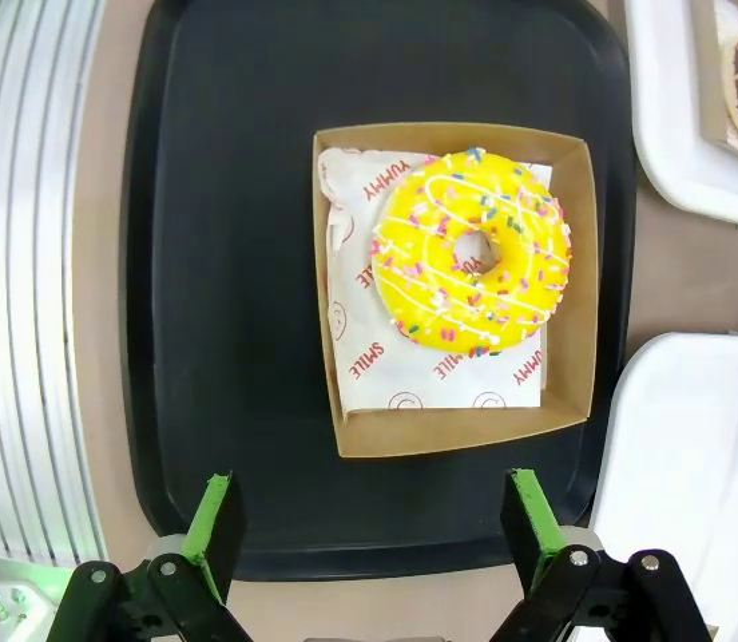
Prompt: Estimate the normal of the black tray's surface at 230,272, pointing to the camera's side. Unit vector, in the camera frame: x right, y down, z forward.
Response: x=0.14, y=0.13, z=-0.98

